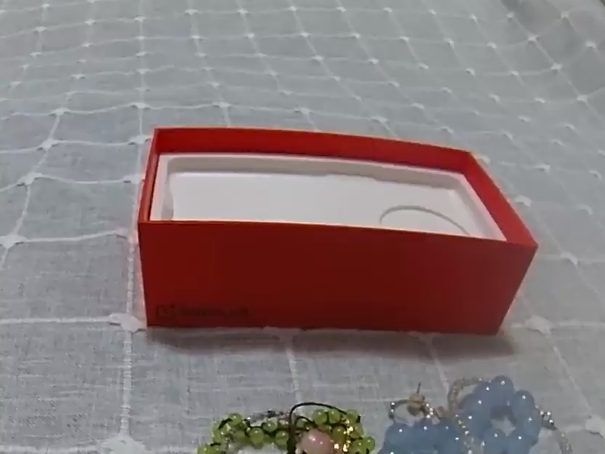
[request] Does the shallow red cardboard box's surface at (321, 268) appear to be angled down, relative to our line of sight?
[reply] Yes
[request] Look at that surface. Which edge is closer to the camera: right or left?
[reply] Left
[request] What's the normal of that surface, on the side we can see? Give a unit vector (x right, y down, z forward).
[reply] (0.13, 0.56, -0.82)
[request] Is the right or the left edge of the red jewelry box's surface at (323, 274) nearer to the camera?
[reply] Left
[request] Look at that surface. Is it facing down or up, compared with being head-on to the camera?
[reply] Down
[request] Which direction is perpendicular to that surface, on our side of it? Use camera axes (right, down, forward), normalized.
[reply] (0.13, 0.56, -0.82)
